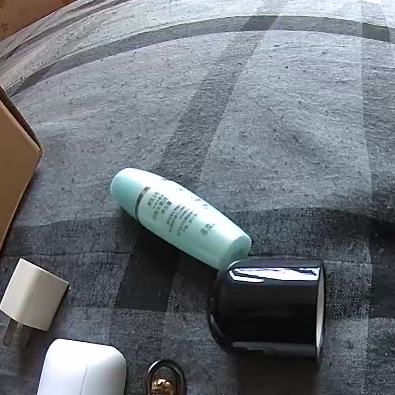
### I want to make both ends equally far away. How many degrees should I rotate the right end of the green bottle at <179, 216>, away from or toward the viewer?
turn it away from the viewer by 38 degrees

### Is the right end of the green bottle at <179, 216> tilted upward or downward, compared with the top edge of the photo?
downward

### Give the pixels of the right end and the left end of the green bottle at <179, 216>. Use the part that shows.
<244, 259> and <114, 176>

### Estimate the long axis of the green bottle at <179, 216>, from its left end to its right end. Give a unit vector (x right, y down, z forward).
[0.69, 0.44, -0.57]

